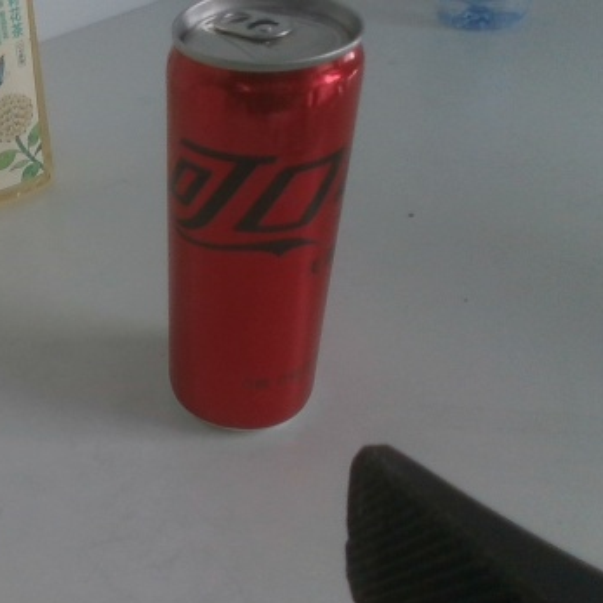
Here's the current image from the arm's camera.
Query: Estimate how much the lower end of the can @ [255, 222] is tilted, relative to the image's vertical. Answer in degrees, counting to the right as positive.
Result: -6
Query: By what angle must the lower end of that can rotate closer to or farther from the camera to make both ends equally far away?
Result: Turn it 38 degrees closer to the camera.
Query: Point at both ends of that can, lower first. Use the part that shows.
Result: [235, 429] and [277, 0]
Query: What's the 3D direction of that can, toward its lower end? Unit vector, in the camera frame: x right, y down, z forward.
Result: [-0.11, 0.75, 0.65]
